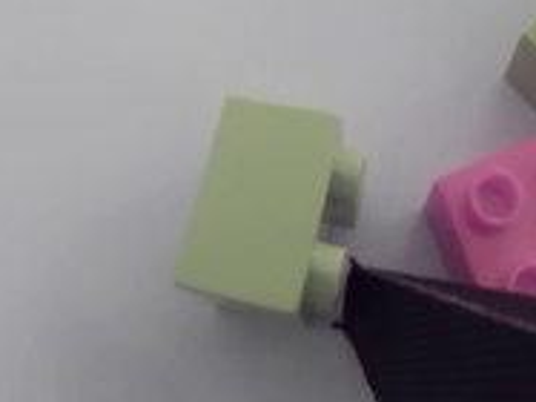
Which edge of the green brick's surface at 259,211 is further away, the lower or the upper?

Upper

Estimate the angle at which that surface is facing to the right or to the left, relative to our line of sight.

5° left

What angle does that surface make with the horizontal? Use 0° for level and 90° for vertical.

3°

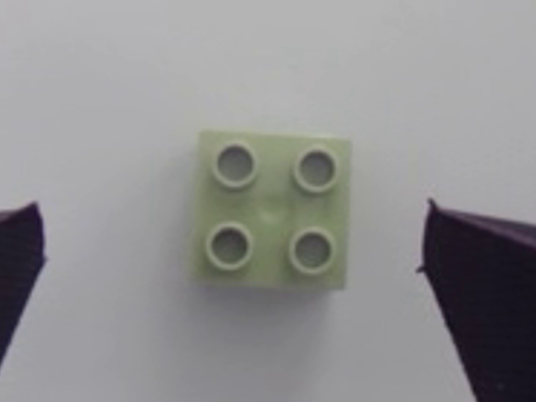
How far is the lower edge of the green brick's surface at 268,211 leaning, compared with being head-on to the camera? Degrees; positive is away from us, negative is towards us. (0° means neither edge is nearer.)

-2

